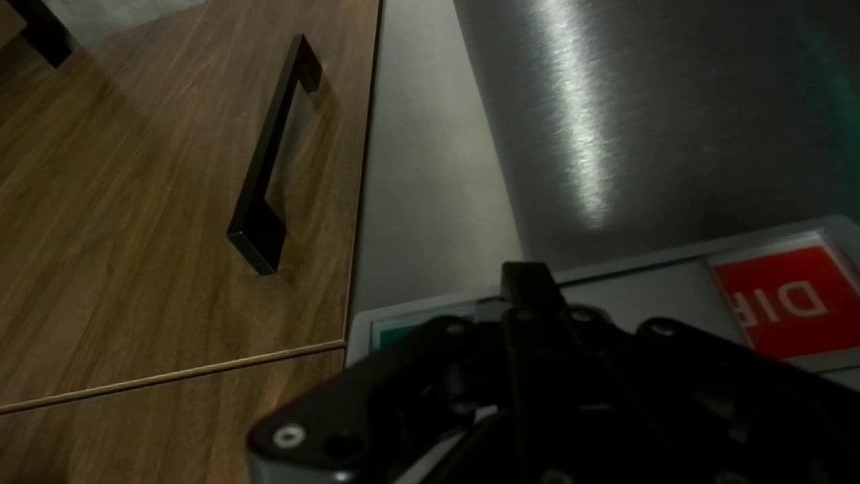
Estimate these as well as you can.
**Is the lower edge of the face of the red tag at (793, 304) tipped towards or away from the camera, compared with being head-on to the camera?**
towards

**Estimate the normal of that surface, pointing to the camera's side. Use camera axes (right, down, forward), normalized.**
x=-0.30, y=-0.61, z=-0.74

